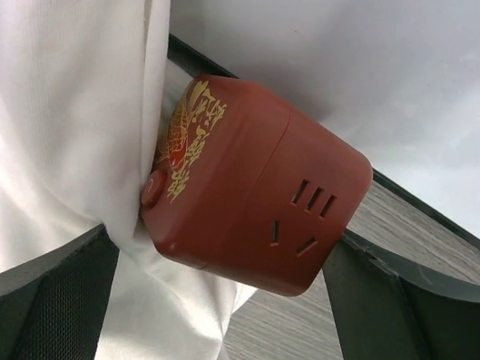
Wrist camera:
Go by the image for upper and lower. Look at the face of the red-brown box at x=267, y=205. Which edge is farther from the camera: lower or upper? Lower.
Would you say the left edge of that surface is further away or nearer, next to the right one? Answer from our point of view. Nearer.
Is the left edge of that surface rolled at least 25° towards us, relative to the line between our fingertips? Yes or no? No.
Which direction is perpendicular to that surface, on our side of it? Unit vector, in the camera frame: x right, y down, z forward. [0.30, 0.25, -0.92]
